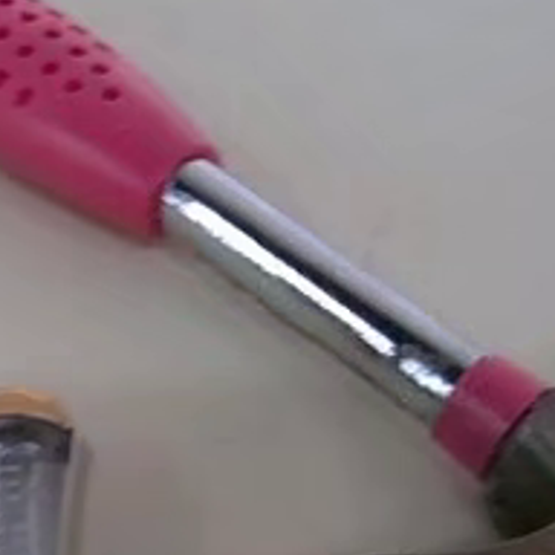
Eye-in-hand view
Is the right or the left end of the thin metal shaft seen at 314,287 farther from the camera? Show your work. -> Ends: left 171,185; right 456,389
Axis, right to left (right, down, forward): x=-0.75, y=-0.53, z=0.40
Result: the left end
